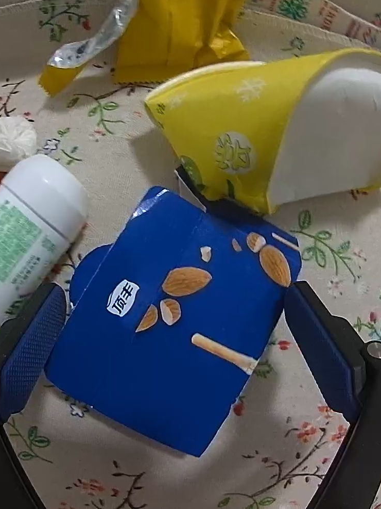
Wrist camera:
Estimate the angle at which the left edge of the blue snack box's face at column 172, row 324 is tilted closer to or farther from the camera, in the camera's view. 3° closer
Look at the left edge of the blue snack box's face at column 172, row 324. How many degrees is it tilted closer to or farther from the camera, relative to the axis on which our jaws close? 4° closer
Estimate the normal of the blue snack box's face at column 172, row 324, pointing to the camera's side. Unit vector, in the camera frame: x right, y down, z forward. [0.11, -0.17, -0.98]
